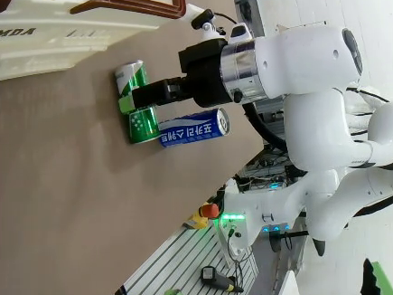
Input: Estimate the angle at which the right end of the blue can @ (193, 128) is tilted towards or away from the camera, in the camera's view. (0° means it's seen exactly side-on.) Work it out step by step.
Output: Ends: right (228, 121); left (159, 136)
Axis, left to right (right, down, forward): [0.89, -0.17, -0.43]
Result: 26° towards the camera
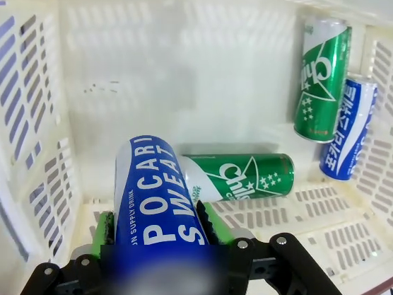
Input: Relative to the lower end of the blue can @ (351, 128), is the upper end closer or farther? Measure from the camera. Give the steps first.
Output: Ends: upper (365, 77); lower (332, 178)
Axis, lower to upper (right, down, forward): [0.07, -0.86, -0.51]
Result: closer
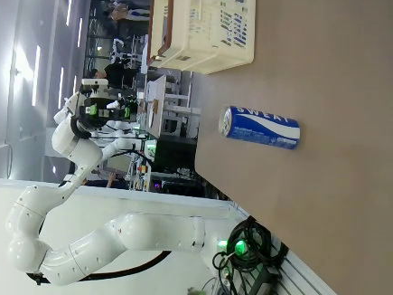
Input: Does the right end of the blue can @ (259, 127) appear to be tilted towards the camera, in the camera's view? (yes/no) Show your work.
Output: Ends: right (300, 137); left (219, 119)
Axis, left to right (right, down, forward): [0.97, 0.14, 0.21]
Result: no
